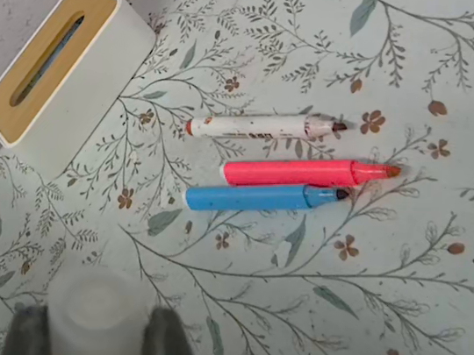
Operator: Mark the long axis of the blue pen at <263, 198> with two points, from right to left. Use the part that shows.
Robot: <346, 197> and <185, 199>
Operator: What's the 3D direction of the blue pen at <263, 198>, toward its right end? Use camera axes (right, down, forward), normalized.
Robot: x=0.85, y=-0.05, z=-0.53
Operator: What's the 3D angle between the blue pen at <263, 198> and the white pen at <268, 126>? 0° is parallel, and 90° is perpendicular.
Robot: 5 deg
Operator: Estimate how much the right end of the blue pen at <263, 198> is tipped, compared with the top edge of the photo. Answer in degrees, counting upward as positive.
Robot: 1
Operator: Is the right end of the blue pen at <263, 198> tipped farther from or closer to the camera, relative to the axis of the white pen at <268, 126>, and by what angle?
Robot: 1 deg farther
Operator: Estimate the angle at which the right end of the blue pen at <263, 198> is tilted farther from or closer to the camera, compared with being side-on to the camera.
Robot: 30 deg closer
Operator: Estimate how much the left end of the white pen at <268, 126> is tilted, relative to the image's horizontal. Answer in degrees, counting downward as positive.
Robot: 1
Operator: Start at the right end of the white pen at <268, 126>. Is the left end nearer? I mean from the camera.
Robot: Nope
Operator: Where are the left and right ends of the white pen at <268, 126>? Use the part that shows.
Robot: <185, 127> and <356, 125>
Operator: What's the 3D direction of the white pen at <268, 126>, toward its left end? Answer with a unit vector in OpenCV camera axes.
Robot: x=-0.83, y=-0.02, z=0.55
